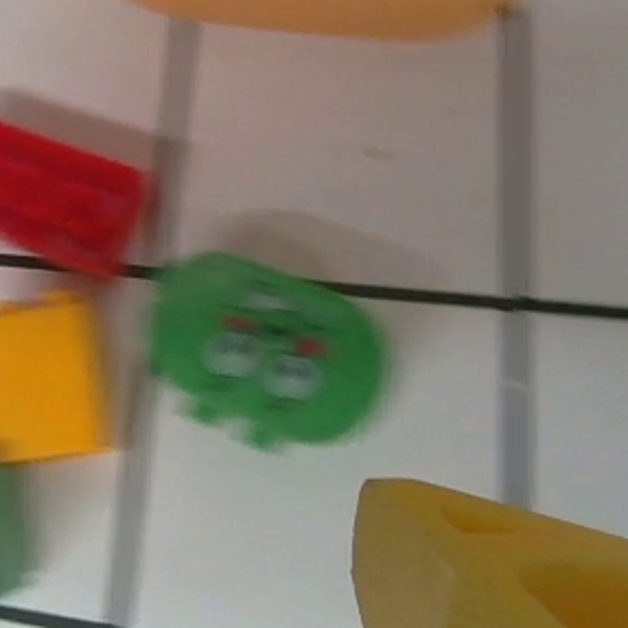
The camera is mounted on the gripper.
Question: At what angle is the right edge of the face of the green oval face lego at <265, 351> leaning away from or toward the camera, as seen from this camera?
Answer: 0 deg

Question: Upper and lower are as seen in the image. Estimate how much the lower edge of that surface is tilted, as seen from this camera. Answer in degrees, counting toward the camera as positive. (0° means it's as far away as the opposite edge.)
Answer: 7

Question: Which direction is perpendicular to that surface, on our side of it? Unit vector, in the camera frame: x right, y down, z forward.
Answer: [0.05, -0.16, -0.99]

